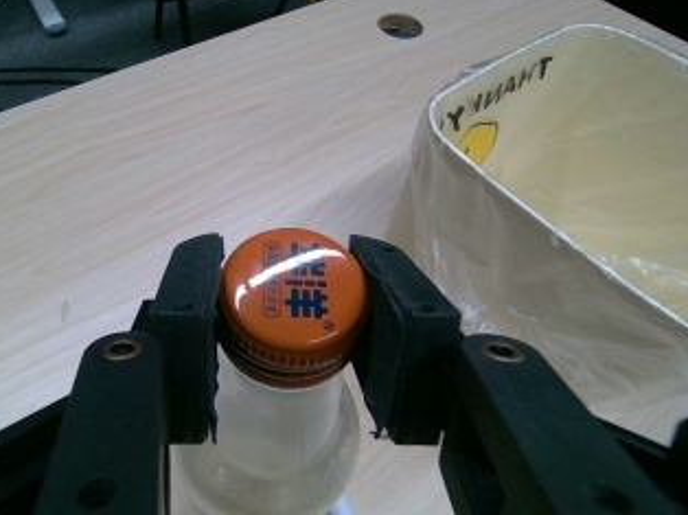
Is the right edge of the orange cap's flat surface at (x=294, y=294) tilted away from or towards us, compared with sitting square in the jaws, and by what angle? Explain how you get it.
Normal (right, down, forward): [0.16, -0.61, -0.78]
Line between the fingertips: [0.98, 0.00, 0.20]
Result: 0 degrees.
